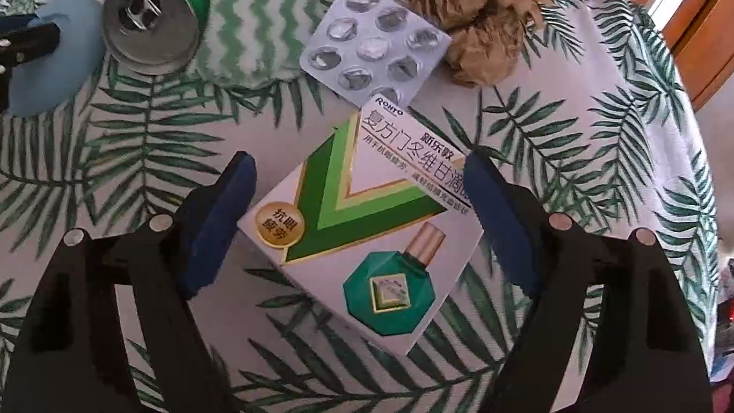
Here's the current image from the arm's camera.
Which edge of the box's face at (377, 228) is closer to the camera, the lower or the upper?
the lower edge
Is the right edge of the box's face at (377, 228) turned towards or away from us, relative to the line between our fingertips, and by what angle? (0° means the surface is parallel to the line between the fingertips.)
away from us by 9 deg
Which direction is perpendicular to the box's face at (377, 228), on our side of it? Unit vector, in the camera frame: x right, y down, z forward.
[0.19, -0.23, -0.96]
